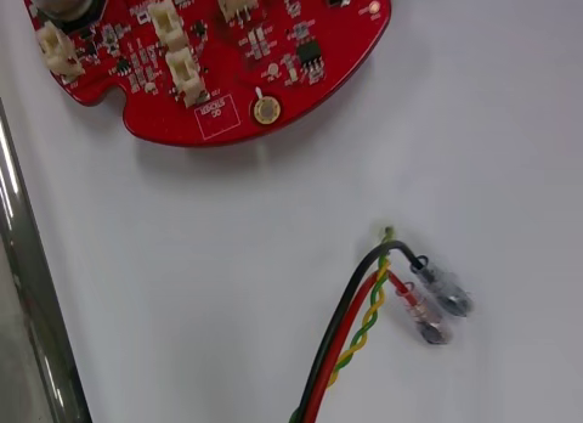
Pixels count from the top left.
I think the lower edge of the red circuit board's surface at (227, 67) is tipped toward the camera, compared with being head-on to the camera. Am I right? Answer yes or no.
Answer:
Yes
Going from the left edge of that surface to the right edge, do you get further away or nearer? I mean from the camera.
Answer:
Nearer
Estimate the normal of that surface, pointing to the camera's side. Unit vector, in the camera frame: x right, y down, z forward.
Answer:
(-0.10, -0.20, -0.97)
